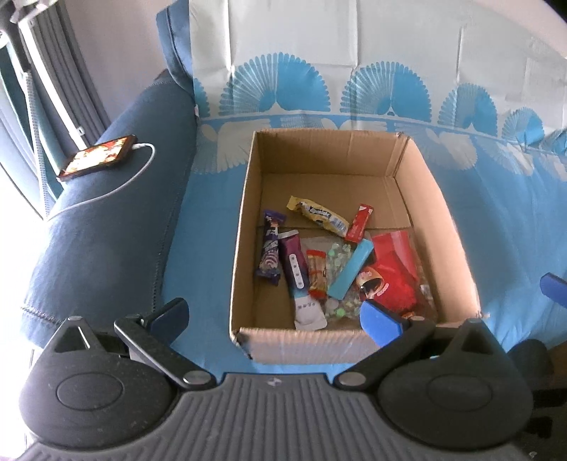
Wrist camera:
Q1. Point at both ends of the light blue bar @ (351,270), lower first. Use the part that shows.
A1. (332,299) and (369,240)

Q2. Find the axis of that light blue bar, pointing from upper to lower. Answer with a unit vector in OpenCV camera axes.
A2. x=-0.59, y=0.70, z=-0.41

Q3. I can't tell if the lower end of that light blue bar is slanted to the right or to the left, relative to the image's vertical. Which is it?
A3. Left

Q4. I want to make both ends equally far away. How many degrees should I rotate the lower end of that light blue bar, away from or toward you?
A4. Turn it away from me by 27°

